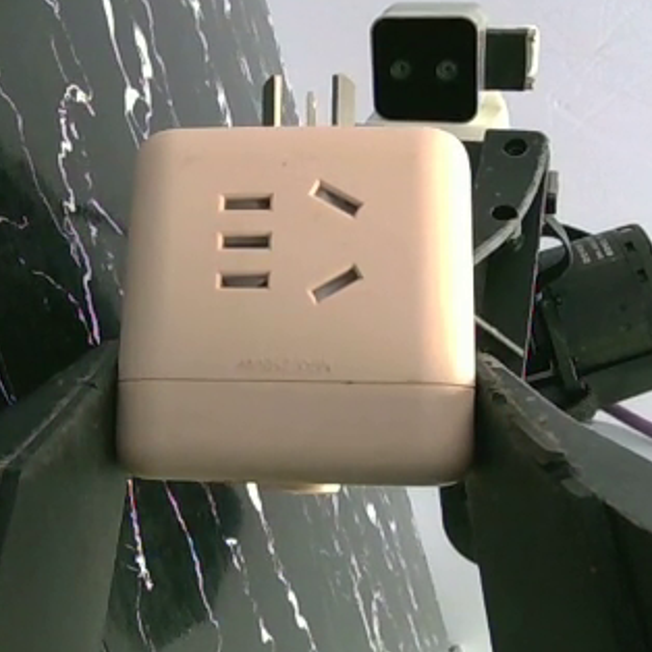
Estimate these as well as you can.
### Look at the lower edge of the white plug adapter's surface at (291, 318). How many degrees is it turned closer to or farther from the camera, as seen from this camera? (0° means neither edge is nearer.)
closer by 14 degrees

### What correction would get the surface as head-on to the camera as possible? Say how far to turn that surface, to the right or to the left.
turn it right by 4 degrees

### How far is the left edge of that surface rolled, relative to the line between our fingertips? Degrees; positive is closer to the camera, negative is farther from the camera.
-3

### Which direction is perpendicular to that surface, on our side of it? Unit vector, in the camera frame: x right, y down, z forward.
[-0.03, -0.23, -0.97]

